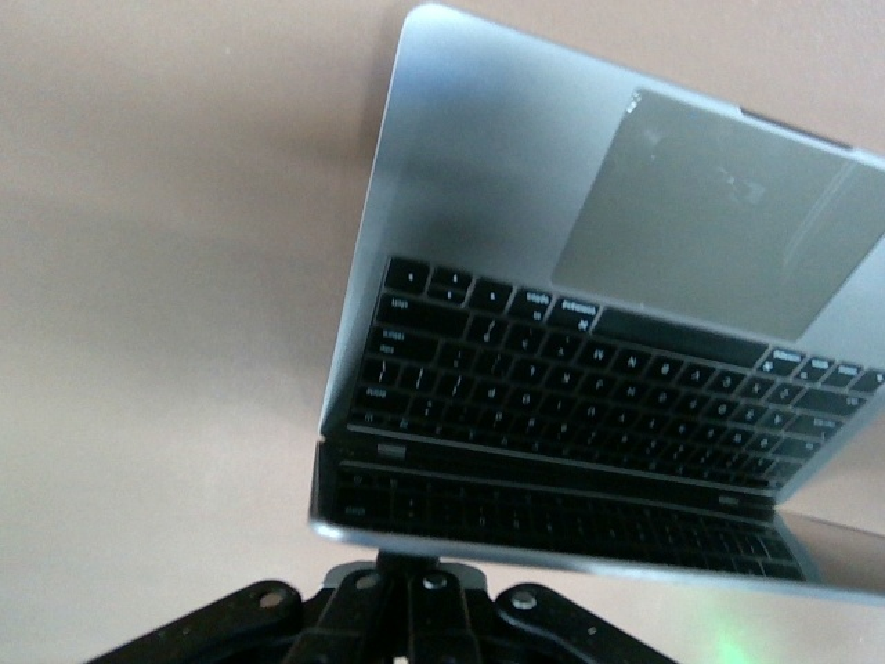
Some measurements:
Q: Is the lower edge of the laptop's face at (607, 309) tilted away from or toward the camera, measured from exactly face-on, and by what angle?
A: away by 35 degrees
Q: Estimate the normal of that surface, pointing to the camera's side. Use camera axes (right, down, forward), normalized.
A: x=0.05, y=0.58, z=-0.81
